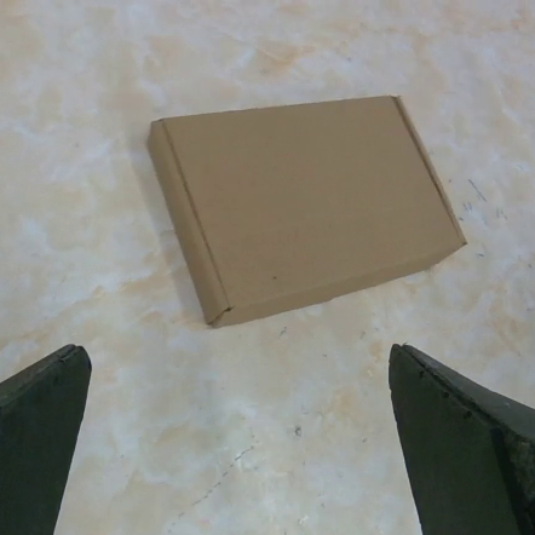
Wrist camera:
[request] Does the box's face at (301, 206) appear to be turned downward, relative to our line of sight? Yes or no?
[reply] no
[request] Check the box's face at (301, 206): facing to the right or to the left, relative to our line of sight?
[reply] to the right
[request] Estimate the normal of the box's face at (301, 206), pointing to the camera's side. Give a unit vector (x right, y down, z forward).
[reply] [0.38, -0.34, -0.86]
